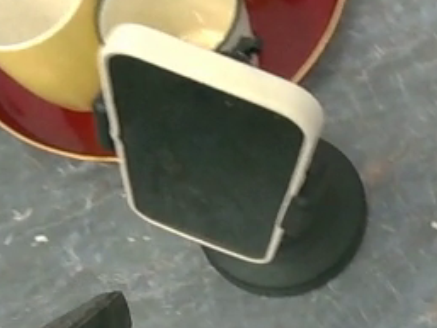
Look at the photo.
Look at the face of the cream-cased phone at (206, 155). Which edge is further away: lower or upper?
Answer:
Lower.
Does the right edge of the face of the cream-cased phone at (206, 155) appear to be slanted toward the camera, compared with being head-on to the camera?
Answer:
Yes.
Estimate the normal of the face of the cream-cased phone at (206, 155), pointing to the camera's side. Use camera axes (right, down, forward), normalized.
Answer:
(-0.37, 0.83, -0.42)
